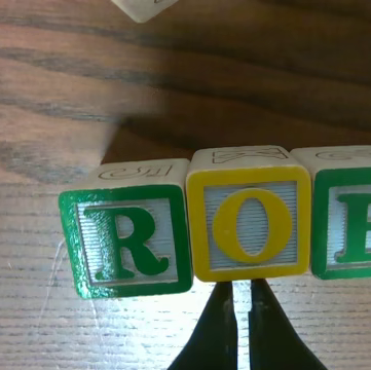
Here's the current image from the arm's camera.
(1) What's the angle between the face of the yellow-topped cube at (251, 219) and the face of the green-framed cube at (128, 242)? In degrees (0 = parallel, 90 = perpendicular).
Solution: 2 degrees
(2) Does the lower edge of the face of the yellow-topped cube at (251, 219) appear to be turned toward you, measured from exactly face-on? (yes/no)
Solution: no
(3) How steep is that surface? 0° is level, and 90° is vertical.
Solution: 2 degrees
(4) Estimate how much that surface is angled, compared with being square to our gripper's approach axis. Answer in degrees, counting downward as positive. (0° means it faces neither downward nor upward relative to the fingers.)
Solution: -9
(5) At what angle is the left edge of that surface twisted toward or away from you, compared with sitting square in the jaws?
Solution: toward by 1 degree
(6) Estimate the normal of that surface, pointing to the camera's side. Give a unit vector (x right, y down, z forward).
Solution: [-0.12, 0.27, -0.96]
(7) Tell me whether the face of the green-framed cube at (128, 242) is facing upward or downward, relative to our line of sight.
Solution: down
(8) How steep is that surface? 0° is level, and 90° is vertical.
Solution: 2 degrees
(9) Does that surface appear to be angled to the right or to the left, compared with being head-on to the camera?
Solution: left
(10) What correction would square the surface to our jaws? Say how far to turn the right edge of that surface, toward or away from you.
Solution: turn it toward me by 2 degrees
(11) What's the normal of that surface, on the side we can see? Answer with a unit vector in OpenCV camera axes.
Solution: [-0.11, 0.29, -0.95]
